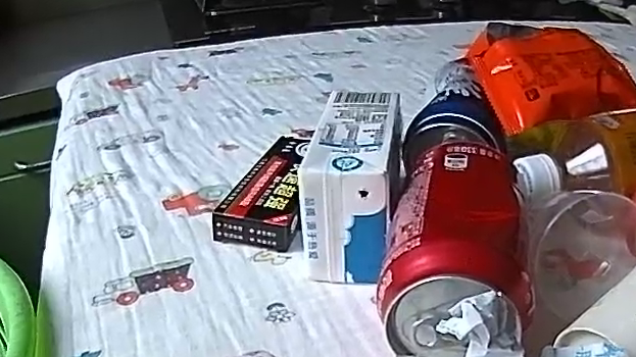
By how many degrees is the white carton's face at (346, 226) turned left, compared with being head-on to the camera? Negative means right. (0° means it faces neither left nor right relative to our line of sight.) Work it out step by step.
Normal (right, down, forward): x=-0.16, y=0.46, z=-0.87
Result: 9
